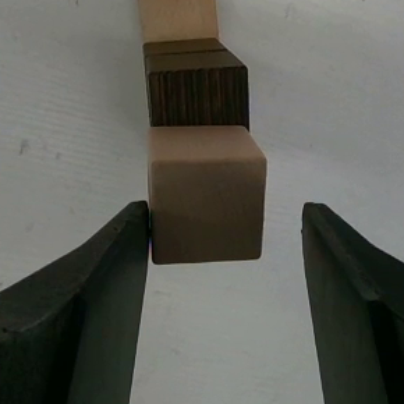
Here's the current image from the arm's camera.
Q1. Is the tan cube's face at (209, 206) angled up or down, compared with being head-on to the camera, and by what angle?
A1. 27 deg down

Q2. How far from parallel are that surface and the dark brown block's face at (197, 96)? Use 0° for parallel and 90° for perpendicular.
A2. 2 deg

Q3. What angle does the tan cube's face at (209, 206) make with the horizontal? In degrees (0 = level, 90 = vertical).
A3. 2 deg

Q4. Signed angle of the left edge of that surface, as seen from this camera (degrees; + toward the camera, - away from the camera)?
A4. 6

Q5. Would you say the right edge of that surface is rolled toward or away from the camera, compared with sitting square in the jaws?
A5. away from the camera

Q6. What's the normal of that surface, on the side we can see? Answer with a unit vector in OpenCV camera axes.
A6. (0.09, 0.44, -0.89)

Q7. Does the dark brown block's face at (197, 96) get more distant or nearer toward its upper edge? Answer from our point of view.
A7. nearer

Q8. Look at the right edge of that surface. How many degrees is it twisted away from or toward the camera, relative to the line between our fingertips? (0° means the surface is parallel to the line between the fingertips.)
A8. 9 deg away from the camera

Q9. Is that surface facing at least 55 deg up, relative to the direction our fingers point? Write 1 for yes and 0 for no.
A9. 0

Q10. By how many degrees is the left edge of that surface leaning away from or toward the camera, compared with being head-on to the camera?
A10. 6 deg toward the camera

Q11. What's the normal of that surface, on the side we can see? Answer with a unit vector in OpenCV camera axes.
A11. (0.10, 0.41, -0.91)

